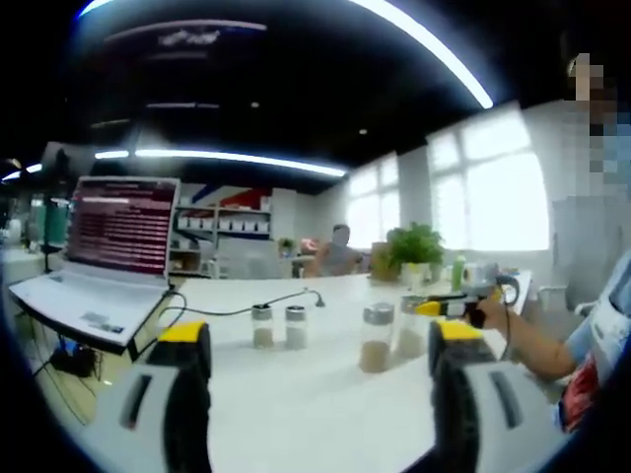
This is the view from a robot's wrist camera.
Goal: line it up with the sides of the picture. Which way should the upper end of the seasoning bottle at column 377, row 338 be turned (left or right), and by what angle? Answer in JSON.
{"turn": "left", "degrees": 6}
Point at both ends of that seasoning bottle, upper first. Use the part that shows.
column 380, row 302 and column 372, row 373
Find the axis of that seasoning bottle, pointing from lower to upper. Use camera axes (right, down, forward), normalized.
x=0.02, y=-1.00, z=0.03
